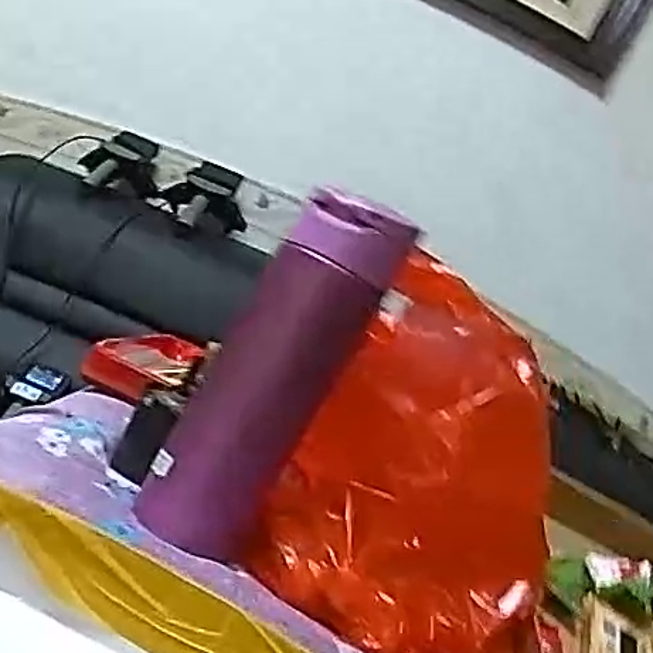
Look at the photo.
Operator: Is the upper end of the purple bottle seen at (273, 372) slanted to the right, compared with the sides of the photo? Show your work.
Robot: Ends: upper (368, 200); lower (180, 549)
Result: Yes.
